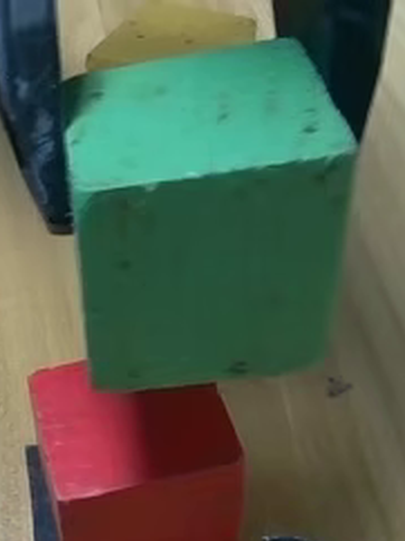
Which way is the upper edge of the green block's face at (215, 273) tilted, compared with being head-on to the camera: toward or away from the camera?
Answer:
Toward the camera
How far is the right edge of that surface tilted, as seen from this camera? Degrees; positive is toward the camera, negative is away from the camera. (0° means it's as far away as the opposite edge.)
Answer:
-10
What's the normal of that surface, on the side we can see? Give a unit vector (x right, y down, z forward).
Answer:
[0.13, 0.54, -0.83]
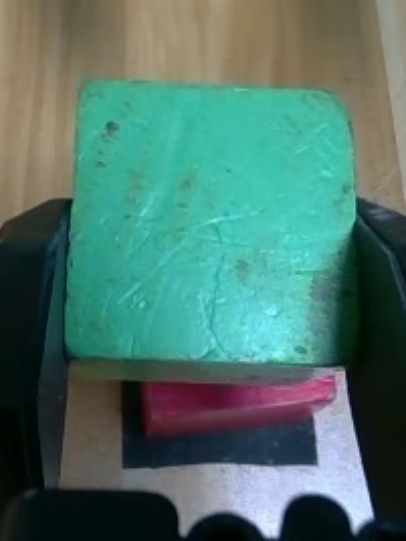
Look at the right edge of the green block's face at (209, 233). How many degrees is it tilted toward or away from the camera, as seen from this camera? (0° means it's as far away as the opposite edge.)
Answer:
Away from the camera by 5°
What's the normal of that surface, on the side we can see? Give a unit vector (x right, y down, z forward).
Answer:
[0.08, -0.19, -0.98]
